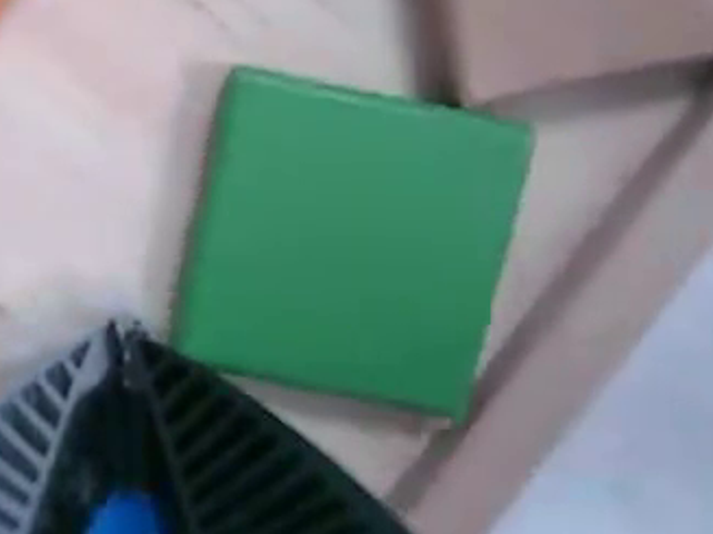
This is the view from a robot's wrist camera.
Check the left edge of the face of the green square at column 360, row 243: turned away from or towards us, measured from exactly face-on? Towards us.
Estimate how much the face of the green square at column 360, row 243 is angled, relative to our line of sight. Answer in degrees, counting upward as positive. -10
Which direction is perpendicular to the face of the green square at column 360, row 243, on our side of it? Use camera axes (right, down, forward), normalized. [0.19, 0.20, -0.96]
